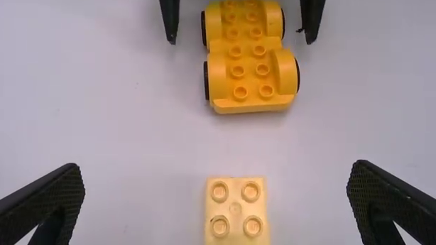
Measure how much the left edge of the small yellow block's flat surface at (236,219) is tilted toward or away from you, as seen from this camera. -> 4° toward me
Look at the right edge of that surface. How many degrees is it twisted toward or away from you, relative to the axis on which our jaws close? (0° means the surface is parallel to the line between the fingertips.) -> 0°
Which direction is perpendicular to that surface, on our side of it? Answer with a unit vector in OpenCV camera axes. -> (0.01, -0.39, -0.92)
